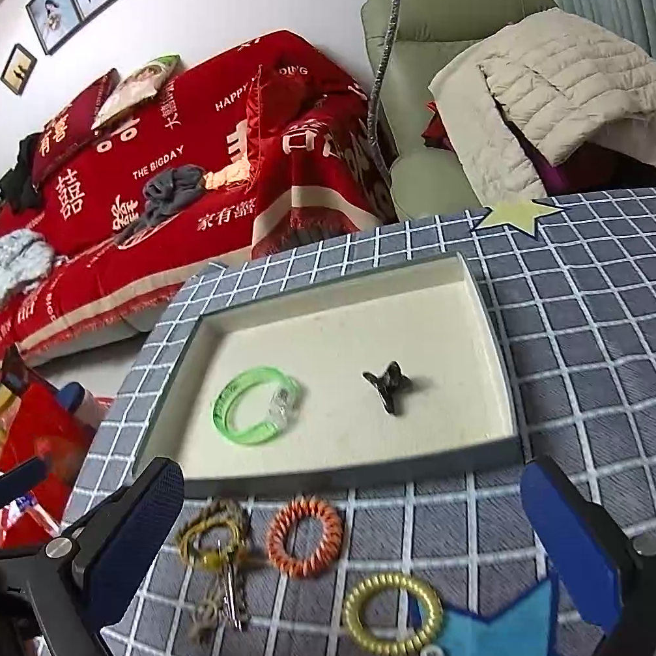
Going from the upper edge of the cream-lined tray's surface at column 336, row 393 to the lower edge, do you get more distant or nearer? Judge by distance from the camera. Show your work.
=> Normal (right, down, forward): [-0.33, -0.73, -0.59]
Result: nearer
